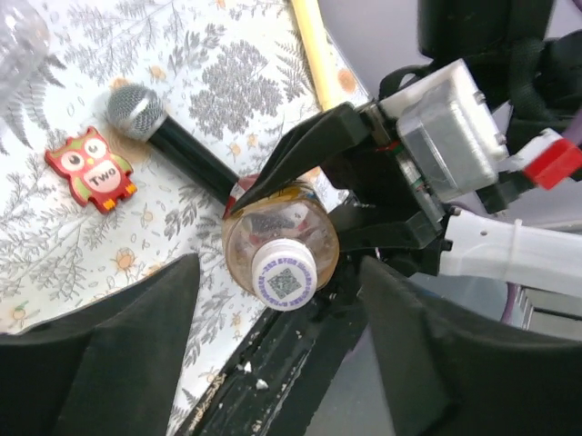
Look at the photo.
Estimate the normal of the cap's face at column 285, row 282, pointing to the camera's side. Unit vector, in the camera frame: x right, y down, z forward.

(0.06, 0.25, -0.97)

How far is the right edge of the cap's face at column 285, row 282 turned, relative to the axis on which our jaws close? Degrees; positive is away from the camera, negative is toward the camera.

3

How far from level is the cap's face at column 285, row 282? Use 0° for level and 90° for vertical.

41°

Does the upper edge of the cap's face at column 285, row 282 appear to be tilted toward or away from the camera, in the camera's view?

toward

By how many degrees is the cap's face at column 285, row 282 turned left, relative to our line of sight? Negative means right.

-3

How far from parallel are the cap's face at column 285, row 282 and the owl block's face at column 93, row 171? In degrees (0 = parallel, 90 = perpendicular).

40°

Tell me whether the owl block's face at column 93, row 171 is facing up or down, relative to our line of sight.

up

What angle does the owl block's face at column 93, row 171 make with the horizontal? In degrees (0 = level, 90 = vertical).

1°

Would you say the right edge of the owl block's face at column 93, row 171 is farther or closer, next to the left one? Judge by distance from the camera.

farther

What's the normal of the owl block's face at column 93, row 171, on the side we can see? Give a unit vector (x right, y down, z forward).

(0.59, -0.15, -0.79)

